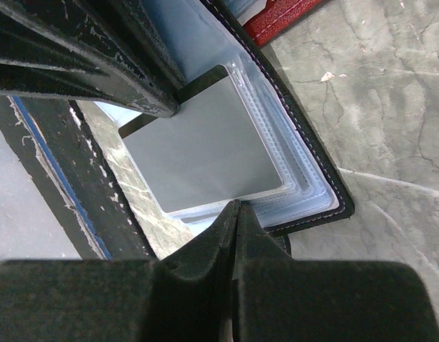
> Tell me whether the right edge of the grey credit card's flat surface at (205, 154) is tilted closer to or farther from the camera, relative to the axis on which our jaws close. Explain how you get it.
Normal (right, down, forward): (-0.48, 0.46, -0.75)
Line between the fingertips: (0.99, 0.00, -0.11)
Result: closer
